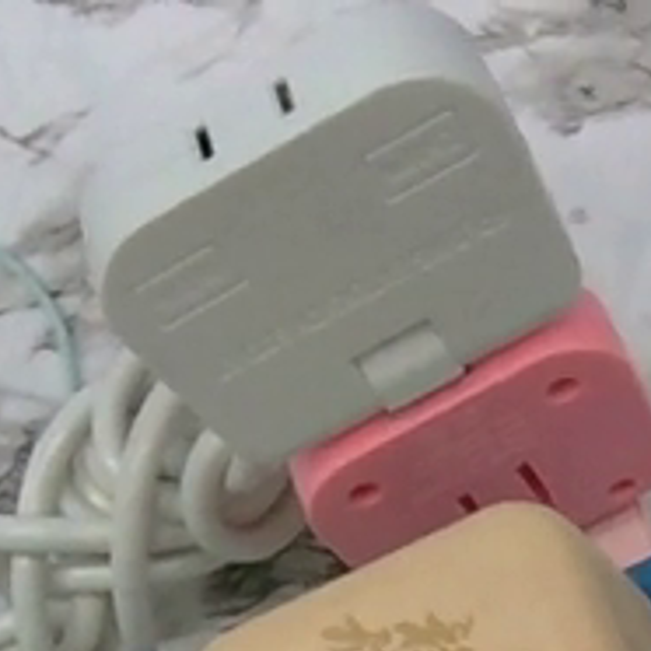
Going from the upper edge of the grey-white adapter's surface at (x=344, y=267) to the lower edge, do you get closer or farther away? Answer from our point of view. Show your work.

Normal (right, down, forward): x=0.20, y=0.67, z=-0.72
Result: Farther away.

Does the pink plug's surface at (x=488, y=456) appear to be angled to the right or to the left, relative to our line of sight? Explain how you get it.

Normal (right, down, forward): x=0.24, y=0.70, z=-0.67
Result: To the right.

